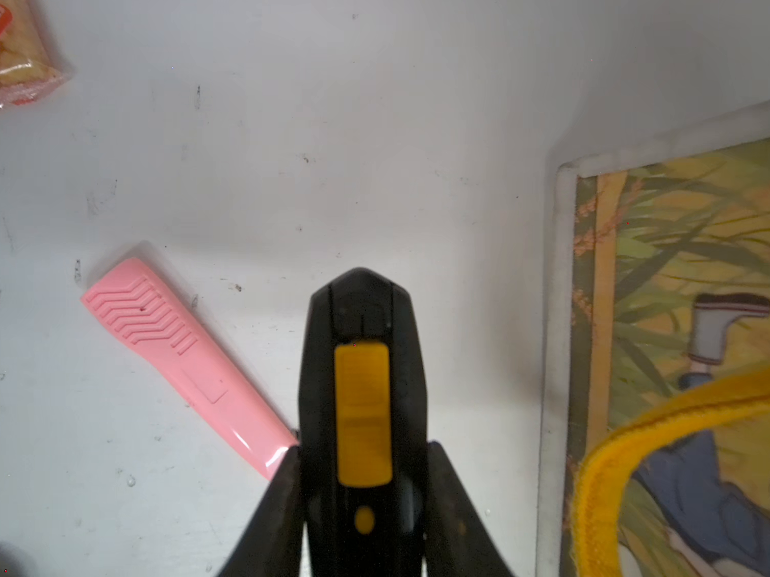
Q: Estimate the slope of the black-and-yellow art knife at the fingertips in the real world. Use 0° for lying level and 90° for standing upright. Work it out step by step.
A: Ends: upper [359, 269]; lower [368, 576]
Axis, lower to upper (right, down, forward): x=-0.04, y=-0.99, z=0.12
Up: x=0.25, y=-0.05, z=-0.97
Result: 5°
